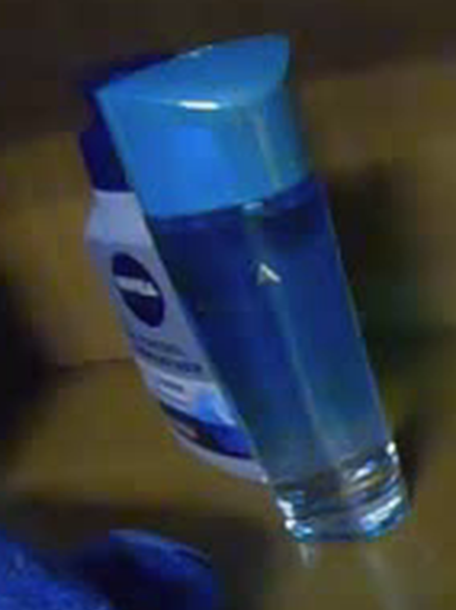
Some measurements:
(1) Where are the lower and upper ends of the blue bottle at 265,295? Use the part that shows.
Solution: 365,541 and 186,51
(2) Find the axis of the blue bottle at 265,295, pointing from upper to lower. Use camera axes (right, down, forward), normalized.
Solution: (0.33, 0.83, 0.44)
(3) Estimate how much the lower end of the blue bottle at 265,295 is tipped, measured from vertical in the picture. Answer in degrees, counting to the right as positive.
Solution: 20
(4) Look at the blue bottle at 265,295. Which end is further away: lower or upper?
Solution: Lower.
